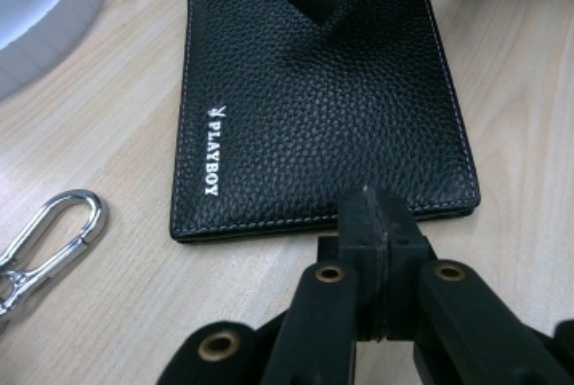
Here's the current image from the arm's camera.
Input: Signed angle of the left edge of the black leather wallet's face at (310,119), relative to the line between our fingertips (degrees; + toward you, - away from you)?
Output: -1
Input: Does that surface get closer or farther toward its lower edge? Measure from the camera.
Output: closer
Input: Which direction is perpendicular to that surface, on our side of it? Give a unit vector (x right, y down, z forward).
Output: x=-0.15, y=-0.39, z=-0.91
